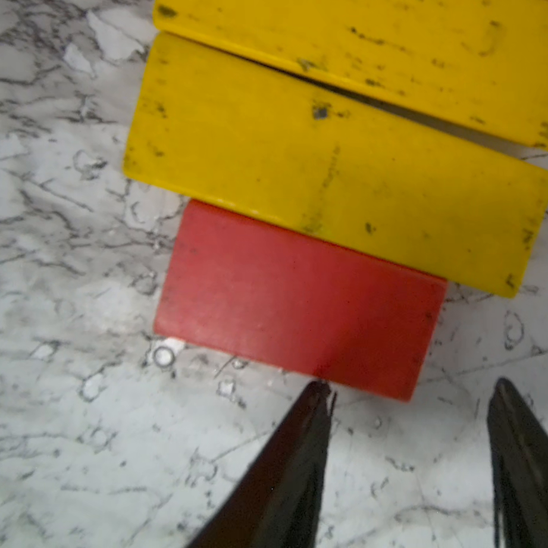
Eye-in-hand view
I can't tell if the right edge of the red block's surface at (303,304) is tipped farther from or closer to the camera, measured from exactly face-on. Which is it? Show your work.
Normal (right, down, forward): [-0.26, 0.28, -0.92]
Result: Closer
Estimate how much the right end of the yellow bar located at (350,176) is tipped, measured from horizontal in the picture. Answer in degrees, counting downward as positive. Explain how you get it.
Ends: right (535,242); left (134,98)
Result: 20
